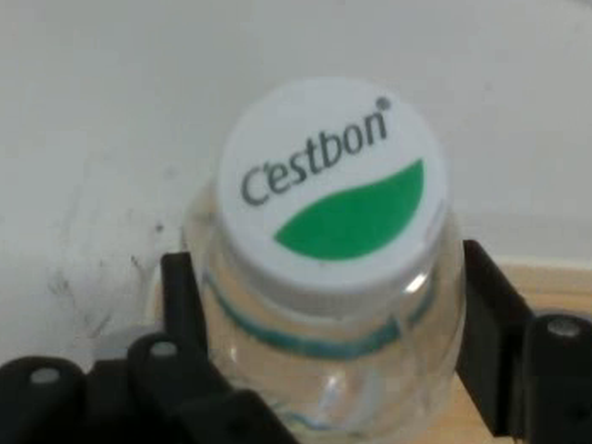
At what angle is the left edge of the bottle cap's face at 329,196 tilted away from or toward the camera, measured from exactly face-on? 0°
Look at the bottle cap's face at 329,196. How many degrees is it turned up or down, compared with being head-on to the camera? up by 21°
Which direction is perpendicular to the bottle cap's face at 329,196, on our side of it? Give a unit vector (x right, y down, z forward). [-0.02, -0.33, -0.94]
